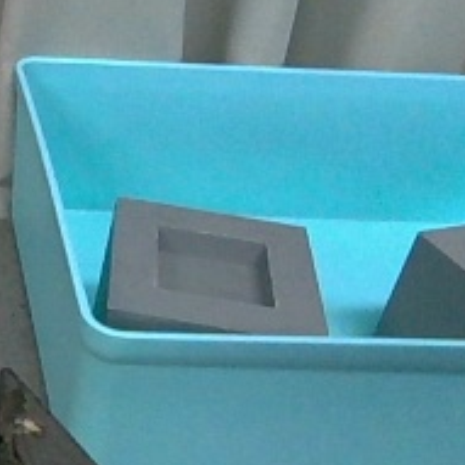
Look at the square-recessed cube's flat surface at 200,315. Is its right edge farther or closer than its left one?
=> Farther.
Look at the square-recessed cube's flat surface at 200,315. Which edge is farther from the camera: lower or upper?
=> Upper.
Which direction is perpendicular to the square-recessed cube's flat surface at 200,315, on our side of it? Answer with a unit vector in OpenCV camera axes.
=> (0.23, -0.83, -0.51)
